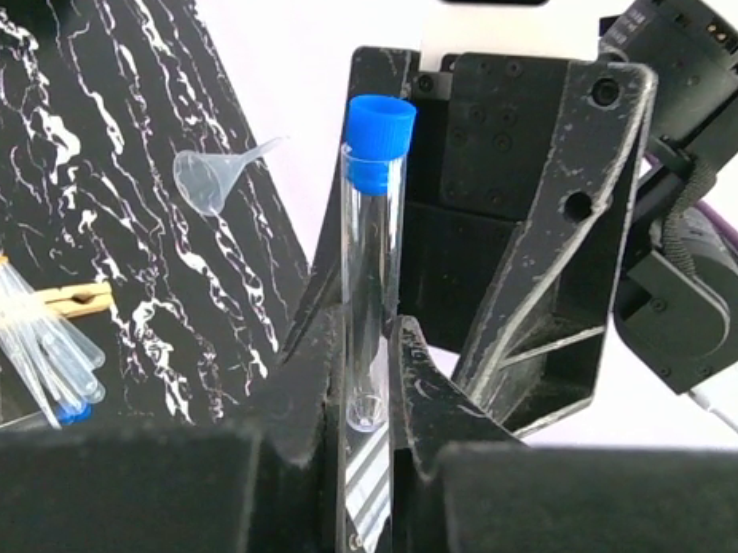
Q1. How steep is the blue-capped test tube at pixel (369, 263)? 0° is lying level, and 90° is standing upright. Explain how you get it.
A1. Ends: upper (374, 95); lower (364, 432)
Axis, lower to upper (right, down, forward): [0.02, -0.84, -0.54]
Up: [0.84, -0.34, -0.42]
Result: 32°

